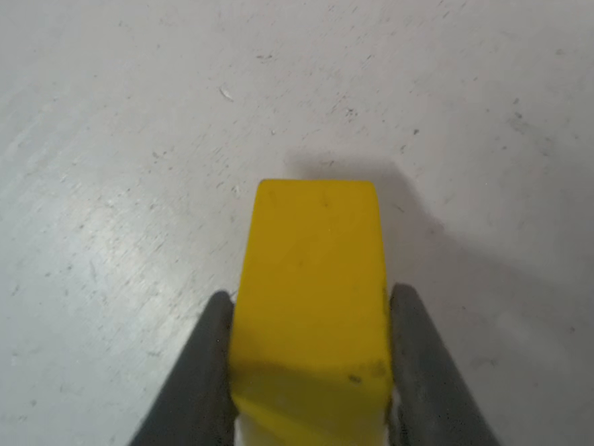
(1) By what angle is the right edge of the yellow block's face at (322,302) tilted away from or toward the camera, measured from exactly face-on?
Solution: 1° toward
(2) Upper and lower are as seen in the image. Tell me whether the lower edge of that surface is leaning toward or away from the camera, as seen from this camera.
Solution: Toward
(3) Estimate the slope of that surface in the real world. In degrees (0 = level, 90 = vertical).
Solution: 36°
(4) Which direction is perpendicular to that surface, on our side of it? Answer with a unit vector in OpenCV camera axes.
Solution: (-0.05, -0.53, -0.85)
